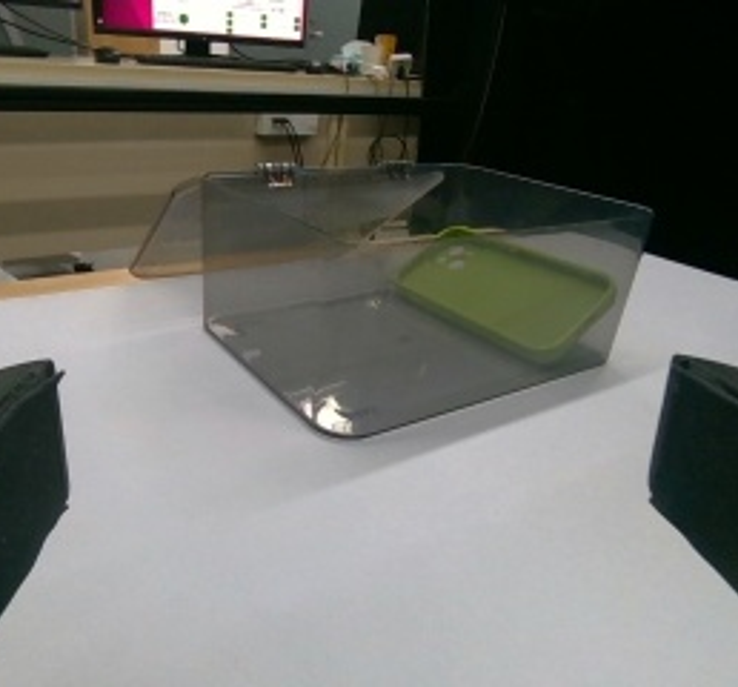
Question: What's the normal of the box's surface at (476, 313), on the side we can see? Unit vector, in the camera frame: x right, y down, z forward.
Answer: [0.59, 0.40, -0.70]

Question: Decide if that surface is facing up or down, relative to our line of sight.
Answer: Down.

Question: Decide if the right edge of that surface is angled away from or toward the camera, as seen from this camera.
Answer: Away.

